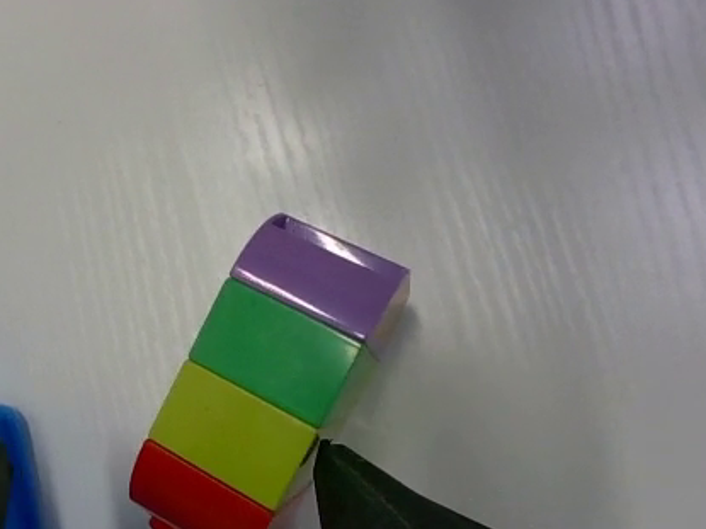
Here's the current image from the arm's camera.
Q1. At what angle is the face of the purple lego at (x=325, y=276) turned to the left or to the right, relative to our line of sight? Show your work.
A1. Normal (right, down, forward): [0.12, -0.52, -0.84]
Result: right by 6°

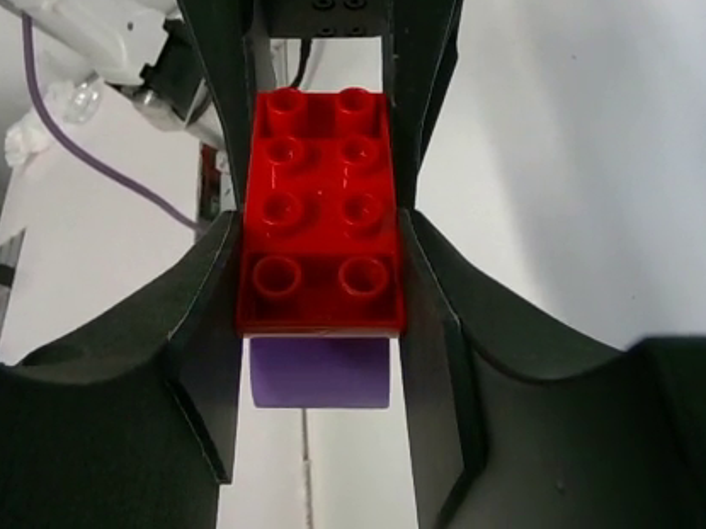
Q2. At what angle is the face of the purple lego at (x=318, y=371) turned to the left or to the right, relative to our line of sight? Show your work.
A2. Normal (right, down, forward): [0.08, 0.70, -0.71]
Result: right by 4°

